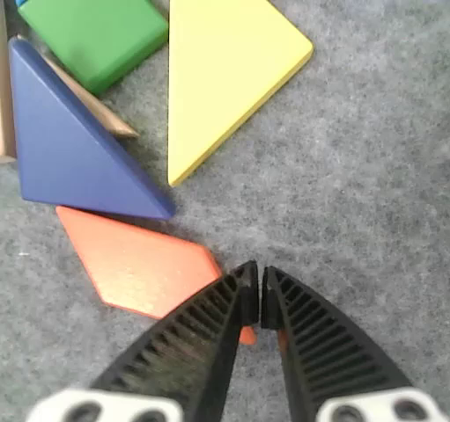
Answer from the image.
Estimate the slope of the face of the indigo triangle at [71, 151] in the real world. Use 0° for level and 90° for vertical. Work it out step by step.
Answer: Normal (right, down, forward): [-0.18, 0.26, -0.95]
Up: [-0.10, -0.04, -0.99]
Result: 18 deg
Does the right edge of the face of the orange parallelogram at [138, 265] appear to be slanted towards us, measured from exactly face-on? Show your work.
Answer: Normal (right, down, forward): [-0.11, -0.01, -0.99]
Result: yes
